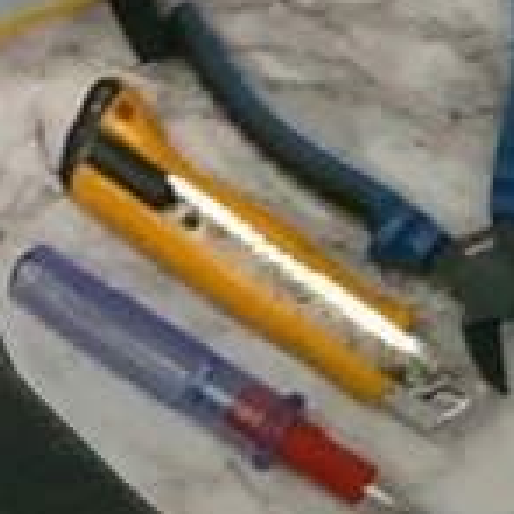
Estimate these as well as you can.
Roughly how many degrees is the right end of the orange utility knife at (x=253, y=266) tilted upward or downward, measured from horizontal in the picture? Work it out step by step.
Ends: right (x=457, y=418); left (x=64, y=124)
Result: 37 degrees down.
